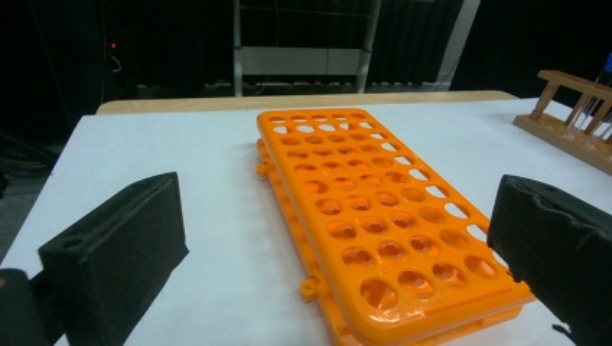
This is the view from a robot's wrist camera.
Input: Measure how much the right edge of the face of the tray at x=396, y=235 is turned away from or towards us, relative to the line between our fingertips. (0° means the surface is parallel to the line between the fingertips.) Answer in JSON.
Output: {"direction": "away", "degrees": 6}
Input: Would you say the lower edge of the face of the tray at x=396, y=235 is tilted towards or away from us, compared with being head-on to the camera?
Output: Towards
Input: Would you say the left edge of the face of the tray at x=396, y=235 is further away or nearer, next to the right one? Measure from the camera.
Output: Nearer
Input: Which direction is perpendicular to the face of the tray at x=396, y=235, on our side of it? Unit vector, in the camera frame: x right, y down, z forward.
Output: [0.10, -0.82, -0.56]
